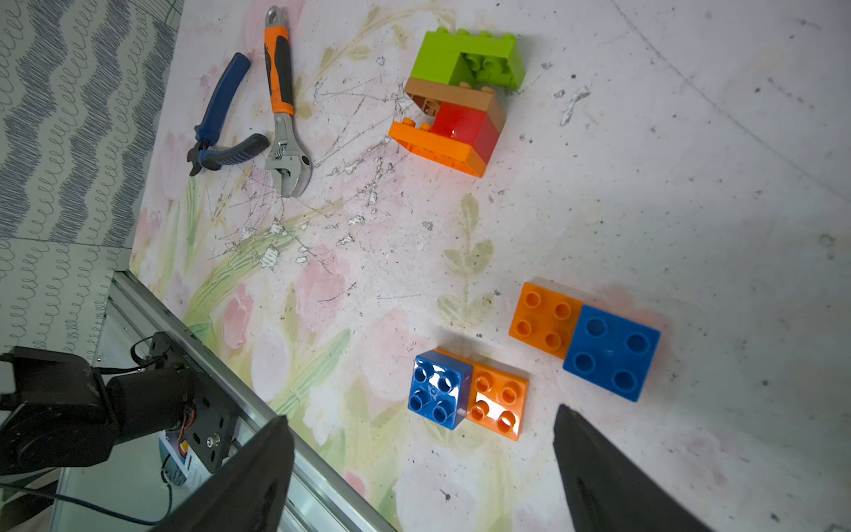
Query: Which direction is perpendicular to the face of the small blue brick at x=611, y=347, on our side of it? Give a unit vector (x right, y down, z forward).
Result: [-0.48, -0.06, -0.87]
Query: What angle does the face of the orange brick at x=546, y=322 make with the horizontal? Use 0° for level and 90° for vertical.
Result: 0°
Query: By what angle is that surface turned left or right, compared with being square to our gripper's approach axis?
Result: 32° left
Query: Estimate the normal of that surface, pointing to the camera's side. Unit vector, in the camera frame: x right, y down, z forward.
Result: [-0.47, -0.06, -0.88]
